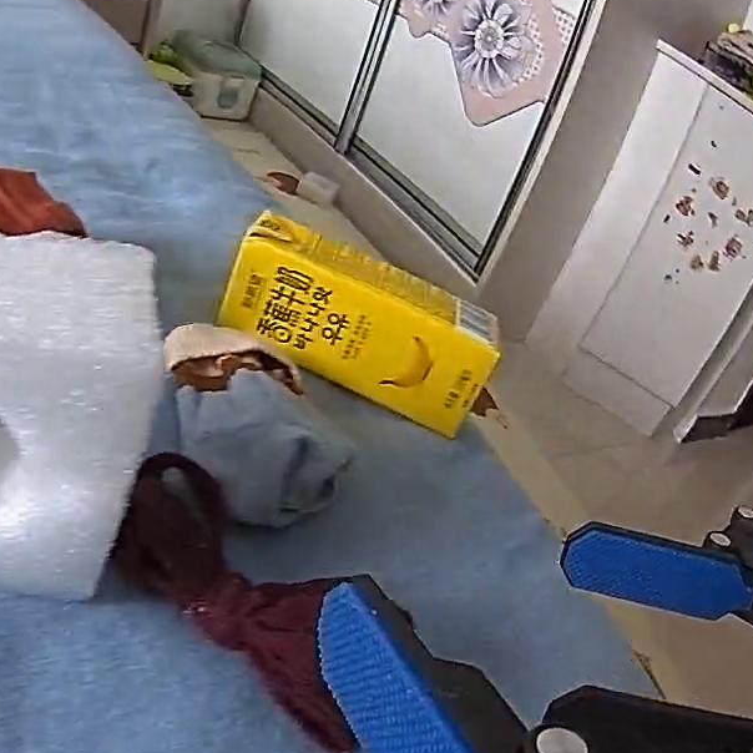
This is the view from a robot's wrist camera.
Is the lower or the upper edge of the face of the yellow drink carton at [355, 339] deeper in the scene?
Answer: the lower edge
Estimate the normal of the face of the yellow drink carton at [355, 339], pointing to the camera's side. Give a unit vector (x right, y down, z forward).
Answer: x=-0.14, y=0.48, z=-0.87
